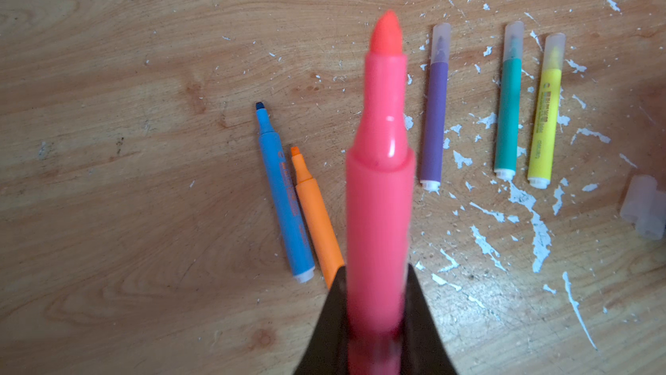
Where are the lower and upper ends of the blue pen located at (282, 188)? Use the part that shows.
(306, 281) and (259, 102)
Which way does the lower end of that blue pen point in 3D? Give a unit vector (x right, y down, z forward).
(0.32, 0.95, -0.06)
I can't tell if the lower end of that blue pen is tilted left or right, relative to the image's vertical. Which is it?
right
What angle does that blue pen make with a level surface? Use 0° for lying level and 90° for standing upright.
0 deg
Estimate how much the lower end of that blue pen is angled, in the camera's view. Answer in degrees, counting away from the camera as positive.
-7
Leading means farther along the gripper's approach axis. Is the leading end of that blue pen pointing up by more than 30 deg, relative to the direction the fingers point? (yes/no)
yes
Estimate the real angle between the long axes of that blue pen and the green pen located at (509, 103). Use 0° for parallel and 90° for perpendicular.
31 deg
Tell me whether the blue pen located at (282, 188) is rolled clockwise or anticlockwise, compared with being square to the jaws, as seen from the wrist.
anticlockwise
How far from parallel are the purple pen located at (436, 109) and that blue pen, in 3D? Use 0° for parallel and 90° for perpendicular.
28 deg
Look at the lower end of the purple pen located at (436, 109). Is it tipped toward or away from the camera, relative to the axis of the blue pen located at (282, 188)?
toward
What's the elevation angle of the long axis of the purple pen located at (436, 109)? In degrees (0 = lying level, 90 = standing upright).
1 deg
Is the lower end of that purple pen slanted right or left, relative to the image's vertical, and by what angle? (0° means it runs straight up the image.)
left by 4 deg
